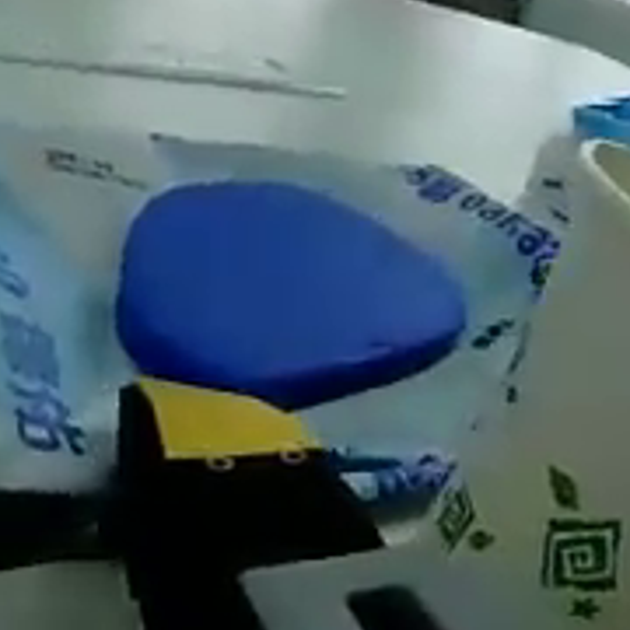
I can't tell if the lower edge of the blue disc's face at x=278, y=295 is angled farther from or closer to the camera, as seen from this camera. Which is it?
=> Closer
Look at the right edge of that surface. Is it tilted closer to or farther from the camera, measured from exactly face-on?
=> Farther
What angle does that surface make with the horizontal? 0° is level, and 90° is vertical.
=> 6 degrees
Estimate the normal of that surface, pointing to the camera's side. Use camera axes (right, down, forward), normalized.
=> [0.41, -0.72, -0.56]
